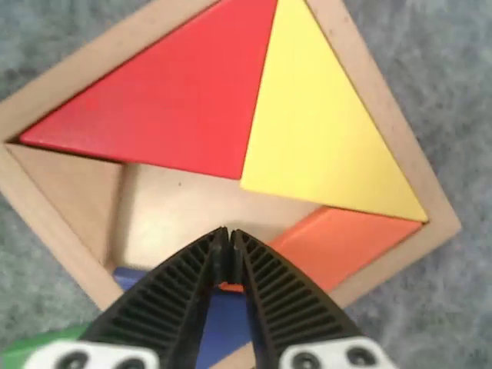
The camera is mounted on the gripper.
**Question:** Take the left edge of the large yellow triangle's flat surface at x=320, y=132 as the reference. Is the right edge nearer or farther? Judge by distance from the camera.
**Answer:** Farther

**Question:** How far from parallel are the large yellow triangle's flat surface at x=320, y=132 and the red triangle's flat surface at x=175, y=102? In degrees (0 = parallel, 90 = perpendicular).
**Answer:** 2 degrees

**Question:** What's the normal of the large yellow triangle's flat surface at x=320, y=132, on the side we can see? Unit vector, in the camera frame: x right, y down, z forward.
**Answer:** x=0.11, y=0.18, z=-0.98

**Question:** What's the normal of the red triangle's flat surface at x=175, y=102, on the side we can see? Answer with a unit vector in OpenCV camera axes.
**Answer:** x=0.09, y=0.16, z=-0.98

